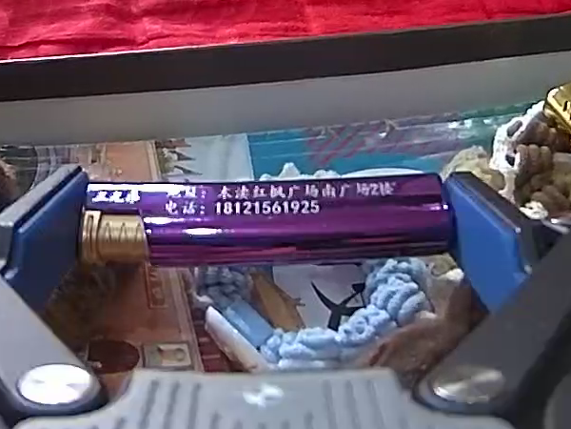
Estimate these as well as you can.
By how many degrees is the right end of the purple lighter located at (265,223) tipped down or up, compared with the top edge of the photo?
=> 2 deg up
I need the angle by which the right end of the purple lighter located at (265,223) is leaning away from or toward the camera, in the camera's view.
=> 2 deg toward the camera
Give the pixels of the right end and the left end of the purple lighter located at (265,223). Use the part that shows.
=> (451,210) and (78,225)
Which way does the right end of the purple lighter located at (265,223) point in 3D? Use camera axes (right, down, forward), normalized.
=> (1.00, -0.05, 0.00)
